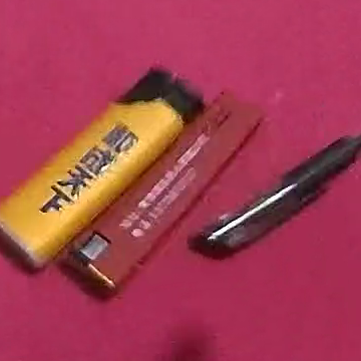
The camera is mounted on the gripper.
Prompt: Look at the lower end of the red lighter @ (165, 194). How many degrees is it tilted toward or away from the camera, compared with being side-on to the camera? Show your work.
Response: Ends: lower (82, 285); upper (244, 100)
Axis, upper to lower (right, down, forward): (-0.59, 0.69, -0.42)
Result: 24 degrees toward the camera

